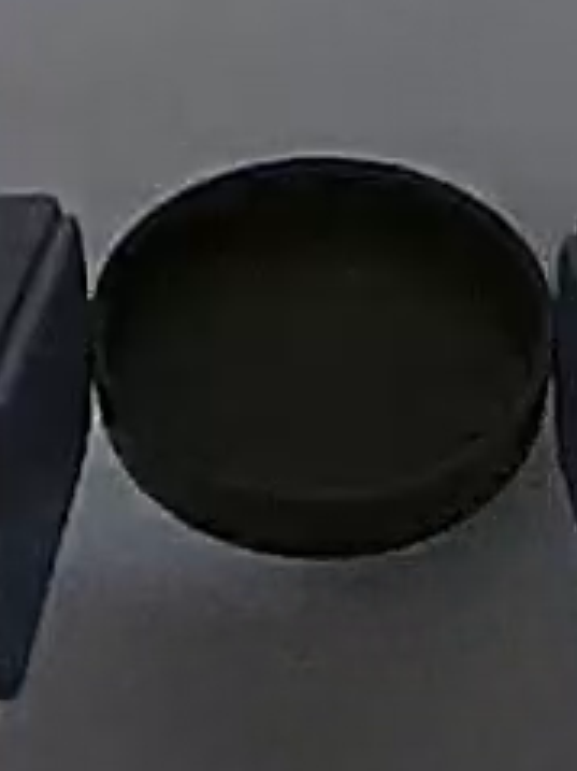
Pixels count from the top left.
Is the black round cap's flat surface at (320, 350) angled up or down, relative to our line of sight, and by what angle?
Down by 6 deg.

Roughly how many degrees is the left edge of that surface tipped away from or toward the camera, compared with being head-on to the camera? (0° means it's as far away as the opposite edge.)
Toward the camera by 4 deg.

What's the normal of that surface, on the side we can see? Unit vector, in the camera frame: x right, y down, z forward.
[0.05, 0.11, -0.99]

